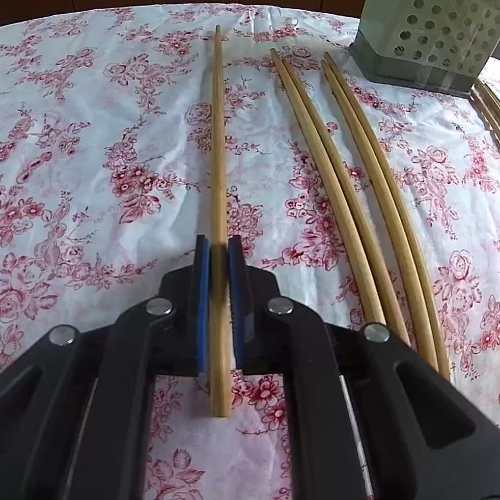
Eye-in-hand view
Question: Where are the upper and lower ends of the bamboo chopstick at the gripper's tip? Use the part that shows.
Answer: (217, 25) and (220, 416)

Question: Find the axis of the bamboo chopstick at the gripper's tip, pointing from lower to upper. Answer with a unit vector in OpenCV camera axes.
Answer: (-0.06, -0.91, 0.42)

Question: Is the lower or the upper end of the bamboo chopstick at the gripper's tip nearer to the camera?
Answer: the lower end

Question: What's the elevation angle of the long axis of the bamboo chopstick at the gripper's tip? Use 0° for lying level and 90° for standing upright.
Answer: 1 degree

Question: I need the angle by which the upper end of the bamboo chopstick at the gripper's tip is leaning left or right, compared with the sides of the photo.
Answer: 0 degrees

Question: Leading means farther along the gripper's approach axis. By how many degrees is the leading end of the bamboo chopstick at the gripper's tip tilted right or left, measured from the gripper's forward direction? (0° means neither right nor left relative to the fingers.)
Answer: 0 degrees

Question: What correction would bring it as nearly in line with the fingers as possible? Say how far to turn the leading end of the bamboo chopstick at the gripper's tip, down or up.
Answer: turn it down by 35 degrees

